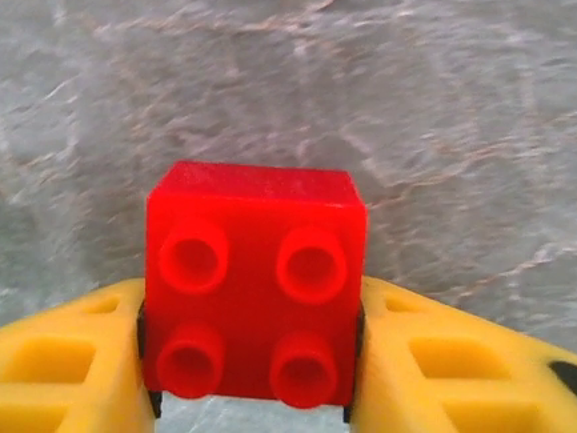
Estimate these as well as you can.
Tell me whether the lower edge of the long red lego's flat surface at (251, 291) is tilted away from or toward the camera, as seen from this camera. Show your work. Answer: Normal (right, down, forward): [0.04, 0.30, -0.95]
Result: away
